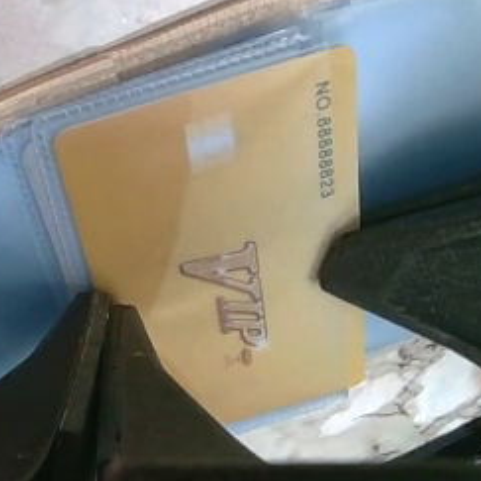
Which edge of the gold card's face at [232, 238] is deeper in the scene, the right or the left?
the right edge

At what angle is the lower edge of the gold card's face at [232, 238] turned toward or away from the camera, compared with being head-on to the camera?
37 degrees away from the camera

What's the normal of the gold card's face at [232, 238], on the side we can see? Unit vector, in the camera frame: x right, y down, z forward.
x=0.37, y=0.56, z=-0.74

